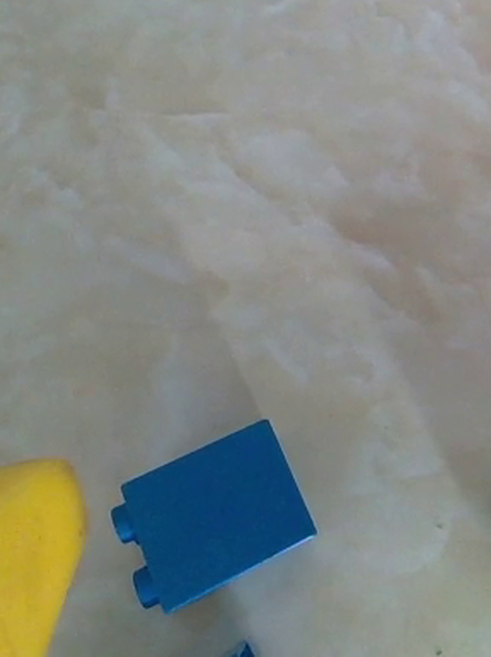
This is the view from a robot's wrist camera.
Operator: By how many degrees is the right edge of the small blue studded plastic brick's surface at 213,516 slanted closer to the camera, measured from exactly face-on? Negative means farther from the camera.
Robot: 7
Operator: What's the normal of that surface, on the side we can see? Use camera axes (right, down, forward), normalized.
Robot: x=-0.08, y=-0.33, z=-0.94
